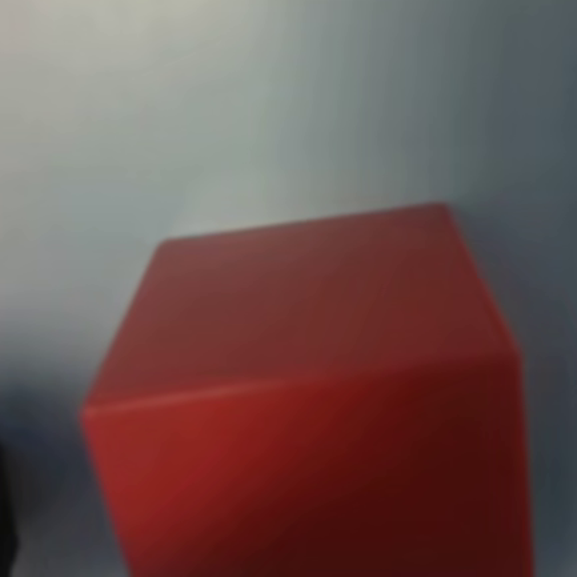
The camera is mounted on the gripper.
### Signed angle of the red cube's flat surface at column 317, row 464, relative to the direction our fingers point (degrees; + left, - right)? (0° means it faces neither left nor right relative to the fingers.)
-1

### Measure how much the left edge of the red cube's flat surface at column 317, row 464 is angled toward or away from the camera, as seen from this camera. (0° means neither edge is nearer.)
toward the camera by 4 deg

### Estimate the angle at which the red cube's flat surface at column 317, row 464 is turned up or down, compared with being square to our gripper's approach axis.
up by 1 deg

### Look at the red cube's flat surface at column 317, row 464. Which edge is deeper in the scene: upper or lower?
the lower edge

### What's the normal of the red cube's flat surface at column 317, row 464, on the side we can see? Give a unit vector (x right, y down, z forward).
[0.03, 0.40, -0.91]

